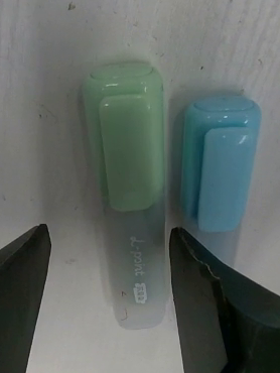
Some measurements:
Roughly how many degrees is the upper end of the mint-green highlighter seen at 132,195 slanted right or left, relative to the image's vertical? left by 4°
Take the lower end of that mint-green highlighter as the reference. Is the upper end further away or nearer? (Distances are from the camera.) nearer
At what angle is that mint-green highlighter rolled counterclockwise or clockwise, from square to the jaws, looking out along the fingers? counterclockwise by 4°
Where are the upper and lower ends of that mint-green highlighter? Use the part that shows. 123,63 and 141,328
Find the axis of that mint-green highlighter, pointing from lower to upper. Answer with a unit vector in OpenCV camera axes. (-0.04, -0.80, -0.60)
